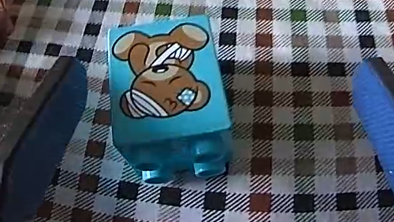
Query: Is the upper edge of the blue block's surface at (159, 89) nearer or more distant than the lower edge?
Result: More distant.
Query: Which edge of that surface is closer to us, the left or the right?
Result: Right.
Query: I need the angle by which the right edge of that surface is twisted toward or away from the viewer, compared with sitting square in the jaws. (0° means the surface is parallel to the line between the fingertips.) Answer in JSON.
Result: {"direction": "toward", "degrees": 2}
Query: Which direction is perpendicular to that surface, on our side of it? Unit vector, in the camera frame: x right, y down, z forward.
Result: [-0.08, -0.39, -0.92]
